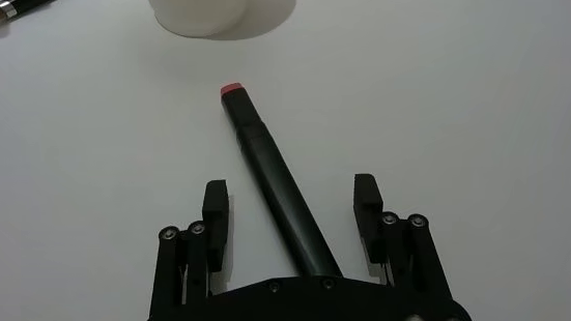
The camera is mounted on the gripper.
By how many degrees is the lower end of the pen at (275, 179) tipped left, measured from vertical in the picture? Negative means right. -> -26
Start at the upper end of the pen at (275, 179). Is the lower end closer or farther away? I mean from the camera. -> Closer
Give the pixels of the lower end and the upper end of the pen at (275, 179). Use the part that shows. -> (326, 284) and (229, 84)
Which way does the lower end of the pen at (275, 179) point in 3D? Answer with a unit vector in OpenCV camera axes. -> (0.42, 0.79, -0.45)
